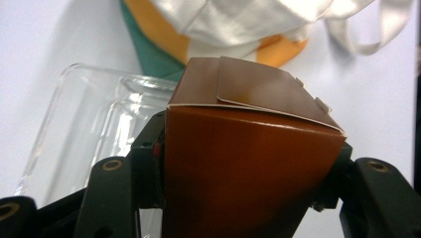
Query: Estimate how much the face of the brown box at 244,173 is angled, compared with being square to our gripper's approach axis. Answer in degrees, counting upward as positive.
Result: -10
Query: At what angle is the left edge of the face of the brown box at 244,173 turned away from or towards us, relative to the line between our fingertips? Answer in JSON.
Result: {"direction": "away", "degrees": 2}
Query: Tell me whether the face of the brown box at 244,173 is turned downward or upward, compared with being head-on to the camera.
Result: Down.
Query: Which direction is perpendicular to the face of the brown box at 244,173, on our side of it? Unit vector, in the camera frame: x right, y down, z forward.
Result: (-0.03, 0.45, -0.89)
